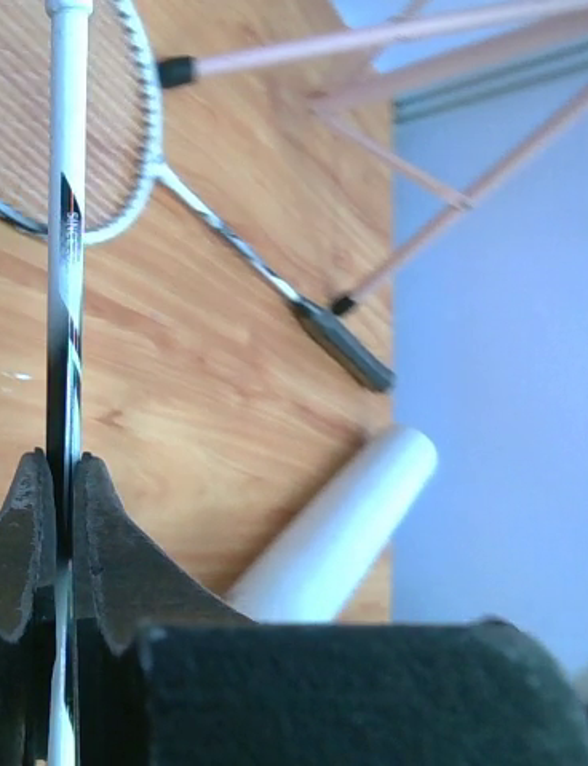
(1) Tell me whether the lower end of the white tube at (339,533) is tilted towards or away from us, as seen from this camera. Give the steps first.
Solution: Ends: lower (258,630); upper (421,433)
Axis, upper to lower (right, down, forward): [-0.39, 0.28, -0.88]
Result: Towards
